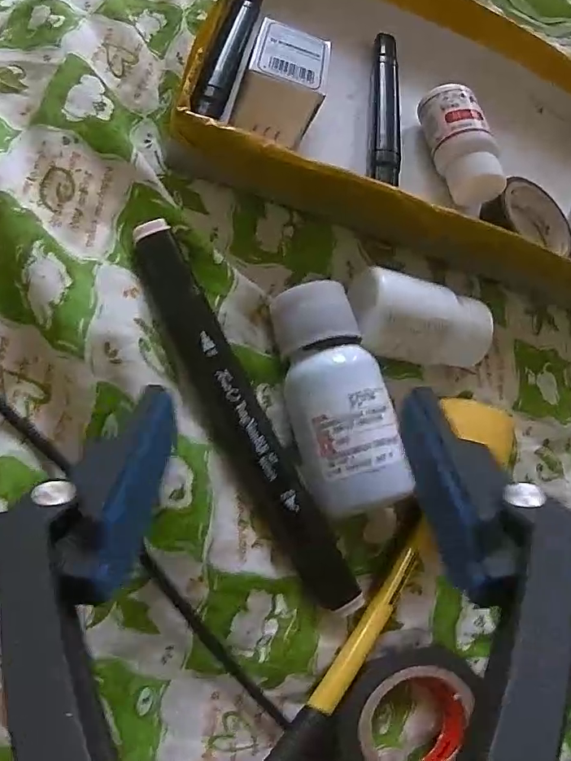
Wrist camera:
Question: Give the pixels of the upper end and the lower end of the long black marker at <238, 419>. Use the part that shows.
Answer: <144, 222> and <344, 607>

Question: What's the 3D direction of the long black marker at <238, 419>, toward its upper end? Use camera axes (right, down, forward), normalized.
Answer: (-0.46, -0.89, -0.01)

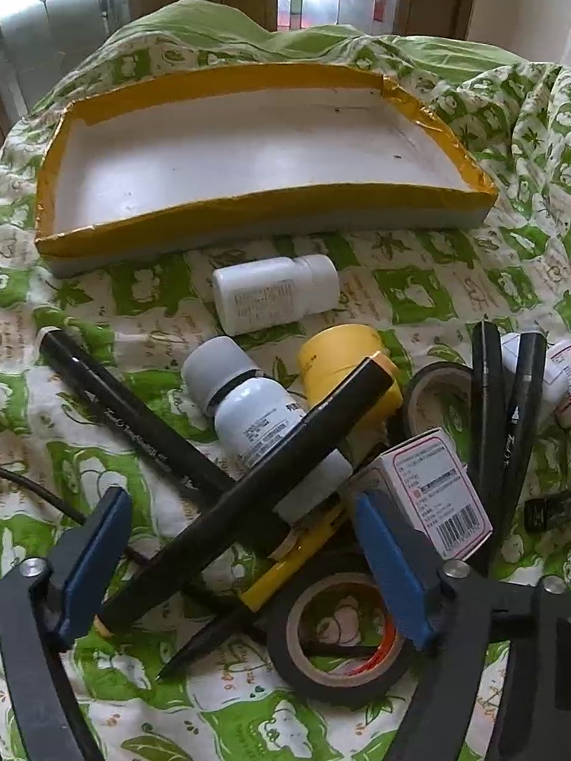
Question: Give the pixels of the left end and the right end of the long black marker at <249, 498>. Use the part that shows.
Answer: <100, 624> and <388, 359>

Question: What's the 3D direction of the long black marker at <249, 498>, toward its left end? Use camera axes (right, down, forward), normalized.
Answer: (-0.71, 0.69, -0.15)

